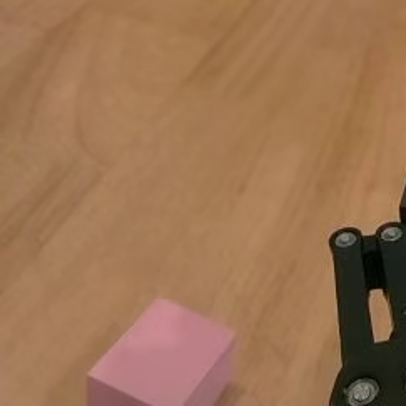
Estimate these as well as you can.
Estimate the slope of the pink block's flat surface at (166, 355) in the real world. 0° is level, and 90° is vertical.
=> 0°
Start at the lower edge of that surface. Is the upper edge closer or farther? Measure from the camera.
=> farther
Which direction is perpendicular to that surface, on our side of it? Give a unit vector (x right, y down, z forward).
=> x=0.03, y=-0.67, z=-0.75
